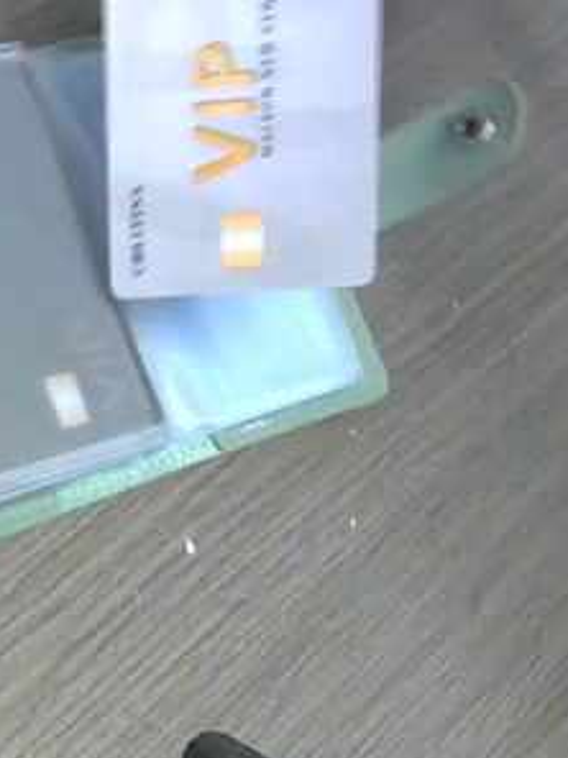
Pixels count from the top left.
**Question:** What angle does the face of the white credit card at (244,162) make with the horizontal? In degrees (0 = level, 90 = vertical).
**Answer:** 37°.

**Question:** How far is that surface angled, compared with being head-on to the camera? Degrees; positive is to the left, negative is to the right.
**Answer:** -12

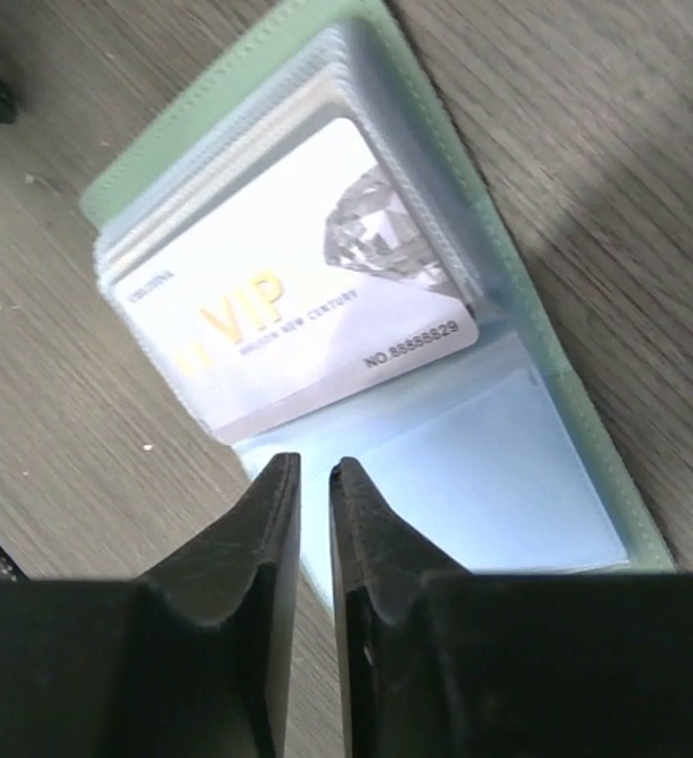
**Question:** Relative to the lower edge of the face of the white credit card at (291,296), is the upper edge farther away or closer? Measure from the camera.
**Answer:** Closer.

